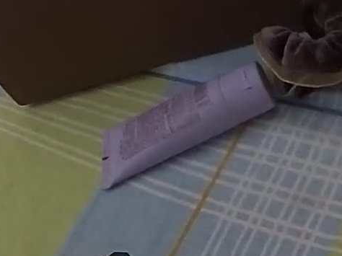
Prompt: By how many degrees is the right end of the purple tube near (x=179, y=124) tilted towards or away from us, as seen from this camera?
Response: towards by 25 degrees

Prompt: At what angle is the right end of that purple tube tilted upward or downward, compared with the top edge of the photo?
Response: up by 27 degrees

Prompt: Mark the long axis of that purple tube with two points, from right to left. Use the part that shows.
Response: (x=266, y=81) and (x=92, y=168)

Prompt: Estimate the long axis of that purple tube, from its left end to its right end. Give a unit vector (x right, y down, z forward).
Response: [0.81, -0.40, -0.42]

